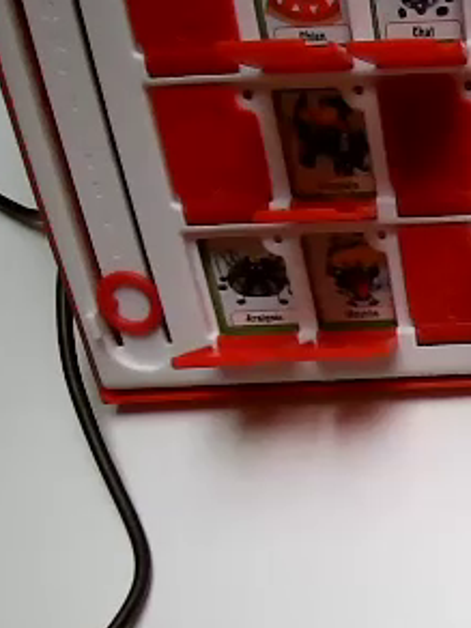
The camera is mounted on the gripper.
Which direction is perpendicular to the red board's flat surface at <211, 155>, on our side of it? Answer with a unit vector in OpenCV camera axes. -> x=-0.36, y=0.23, z=-0.90
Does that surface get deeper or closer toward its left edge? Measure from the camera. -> deeper
